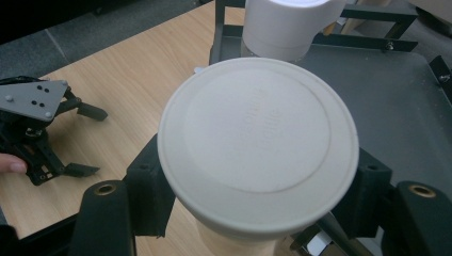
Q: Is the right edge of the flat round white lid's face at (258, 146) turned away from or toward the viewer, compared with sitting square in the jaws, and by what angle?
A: 1 degree toward.
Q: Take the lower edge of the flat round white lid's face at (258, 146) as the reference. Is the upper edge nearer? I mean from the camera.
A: No.
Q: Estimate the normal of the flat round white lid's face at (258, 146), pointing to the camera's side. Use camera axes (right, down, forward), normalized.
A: x=0.00, y=-0.51, z=-0.86
